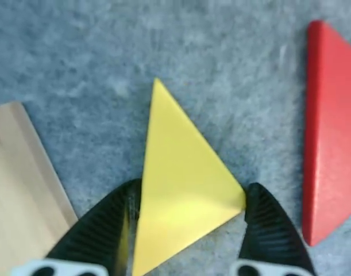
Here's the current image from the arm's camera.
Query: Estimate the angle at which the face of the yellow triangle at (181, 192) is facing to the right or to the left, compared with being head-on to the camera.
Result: 3° to the right.
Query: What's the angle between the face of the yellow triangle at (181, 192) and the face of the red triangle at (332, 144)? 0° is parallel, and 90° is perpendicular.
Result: 3°.
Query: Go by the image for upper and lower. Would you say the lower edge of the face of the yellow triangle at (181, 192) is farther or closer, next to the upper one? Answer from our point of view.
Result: Farther.
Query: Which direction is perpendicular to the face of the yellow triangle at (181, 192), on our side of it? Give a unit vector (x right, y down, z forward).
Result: [0.02, 0.29, -0.96]
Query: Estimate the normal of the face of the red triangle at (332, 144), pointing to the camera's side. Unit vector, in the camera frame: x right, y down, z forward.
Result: [0.02, 0.34, -0.94]
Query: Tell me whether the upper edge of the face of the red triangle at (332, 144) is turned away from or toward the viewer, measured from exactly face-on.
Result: Toward the viewer.
